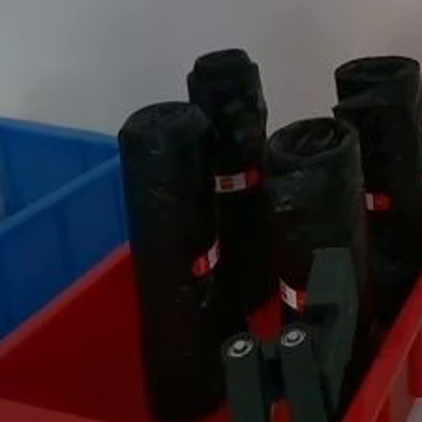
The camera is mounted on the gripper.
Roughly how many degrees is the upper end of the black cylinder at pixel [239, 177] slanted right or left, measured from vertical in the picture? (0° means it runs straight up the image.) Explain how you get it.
Ends: upper [227, 49]; lower [252, 310]
Result: 6 deg left
